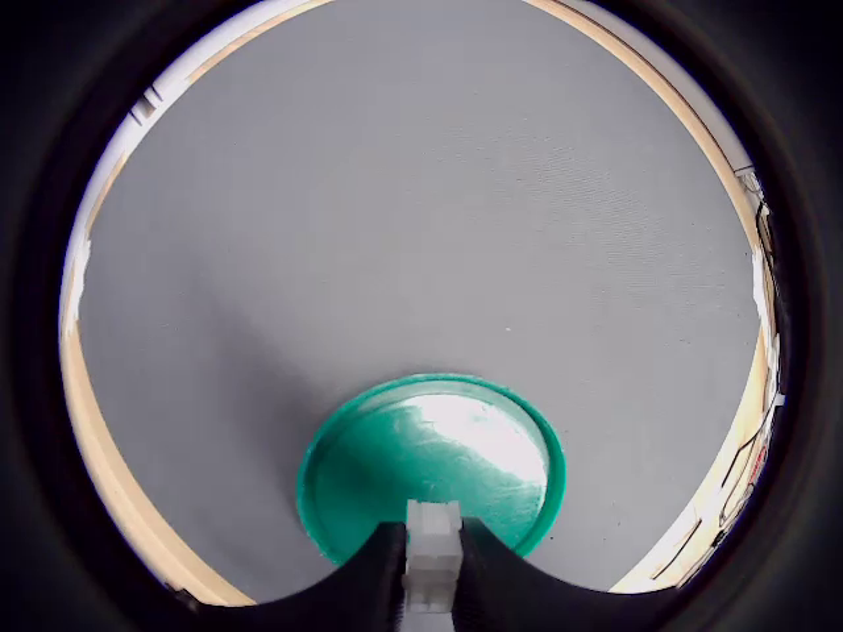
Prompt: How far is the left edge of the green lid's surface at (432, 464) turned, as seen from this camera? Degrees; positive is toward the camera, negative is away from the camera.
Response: 6

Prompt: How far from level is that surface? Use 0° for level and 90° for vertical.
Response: 1 degree

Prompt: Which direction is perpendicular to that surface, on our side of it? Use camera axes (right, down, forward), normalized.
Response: (0.07, -0.06, -1.00)

